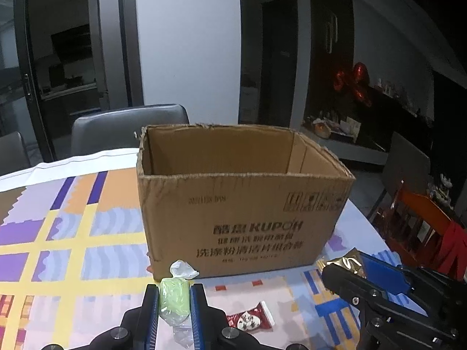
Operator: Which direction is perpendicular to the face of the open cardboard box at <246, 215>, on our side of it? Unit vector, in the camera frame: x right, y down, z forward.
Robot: [0.26, 0.51, -0.82]
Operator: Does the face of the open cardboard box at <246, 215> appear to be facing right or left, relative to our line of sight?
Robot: right
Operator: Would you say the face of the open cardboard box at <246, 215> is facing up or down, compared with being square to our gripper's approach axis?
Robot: down
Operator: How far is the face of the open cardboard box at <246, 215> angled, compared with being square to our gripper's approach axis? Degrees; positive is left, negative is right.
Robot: -3
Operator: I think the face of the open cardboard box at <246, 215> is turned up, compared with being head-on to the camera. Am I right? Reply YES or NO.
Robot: NO
